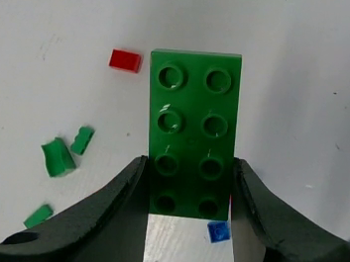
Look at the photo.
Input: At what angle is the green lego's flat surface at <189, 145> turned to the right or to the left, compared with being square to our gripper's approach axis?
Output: 7° left
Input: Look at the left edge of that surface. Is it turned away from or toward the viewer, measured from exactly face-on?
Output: away
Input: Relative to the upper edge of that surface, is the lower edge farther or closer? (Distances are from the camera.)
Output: farther
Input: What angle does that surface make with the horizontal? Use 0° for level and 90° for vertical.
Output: 21°
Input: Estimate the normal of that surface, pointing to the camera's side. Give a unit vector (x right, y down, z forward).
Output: (-0.18, 0.26, -0.95)
